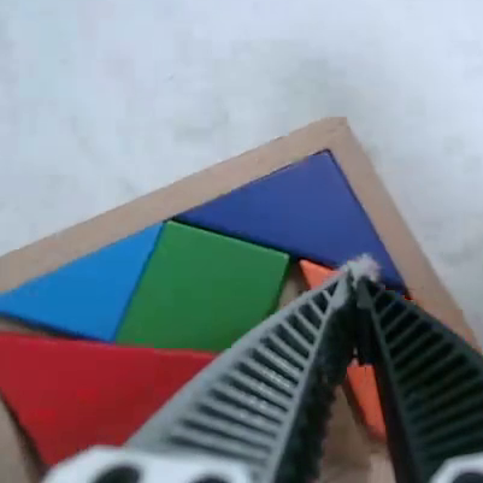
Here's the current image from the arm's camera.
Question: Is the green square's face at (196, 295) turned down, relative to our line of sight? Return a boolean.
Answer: False

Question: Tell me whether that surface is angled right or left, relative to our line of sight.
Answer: Left.

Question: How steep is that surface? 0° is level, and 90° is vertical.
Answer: 2°.

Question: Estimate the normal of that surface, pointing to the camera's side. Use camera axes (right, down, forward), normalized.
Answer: [-0.10, -0.31, -0.95]

